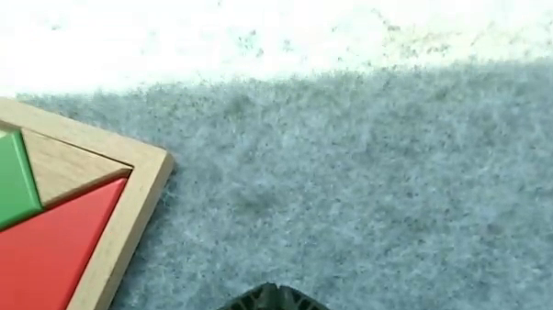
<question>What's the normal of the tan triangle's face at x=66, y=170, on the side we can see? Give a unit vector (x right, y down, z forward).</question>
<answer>(-0.11, -0.41, -0.90)</answer>
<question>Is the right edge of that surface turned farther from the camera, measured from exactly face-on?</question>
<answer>Nope</answer>
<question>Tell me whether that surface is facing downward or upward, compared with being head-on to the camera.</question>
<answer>Upward</answer>
